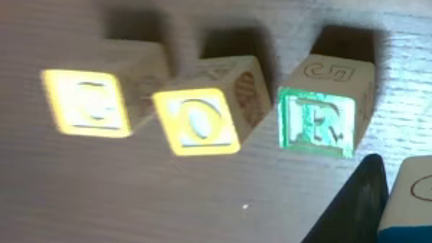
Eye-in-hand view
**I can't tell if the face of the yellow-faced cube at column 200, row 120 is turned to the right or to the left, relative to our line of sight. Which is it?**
left

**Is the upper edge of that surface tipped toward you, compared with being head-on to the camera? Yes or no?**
yes

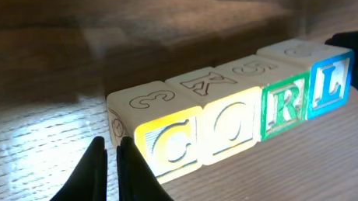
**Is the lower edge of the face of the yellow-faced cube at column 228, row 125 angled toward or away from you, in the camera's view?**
away

